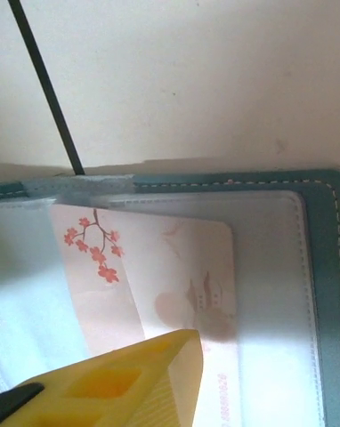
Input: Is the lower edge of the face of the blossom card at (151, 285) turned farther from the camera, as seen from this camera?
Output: yes
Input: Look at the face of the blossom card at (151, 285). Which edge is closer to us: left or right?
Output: the right edge
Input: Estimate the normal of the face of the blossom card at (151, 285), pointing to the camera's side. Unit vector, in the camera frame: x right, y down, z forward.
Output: [-0.54, 0.29, -0.79]
